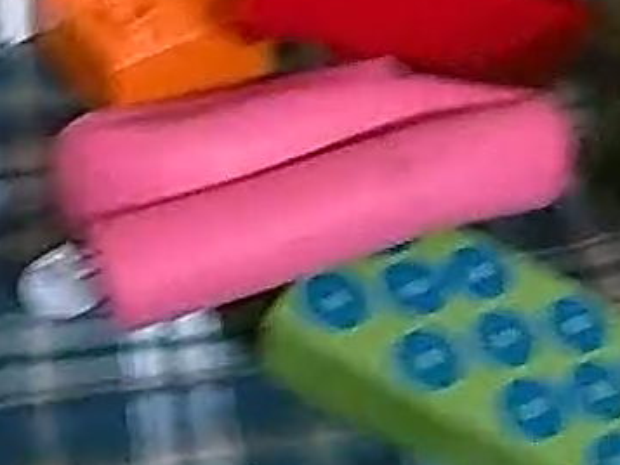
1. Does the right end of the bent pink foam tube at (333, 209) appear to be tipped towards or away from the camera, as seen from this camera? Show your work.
Ends: right (570, 131); left (96, 287)
Axis, left to right (right, down, forward): (0.88, -0.29, 0.36)
Result: away from the camera
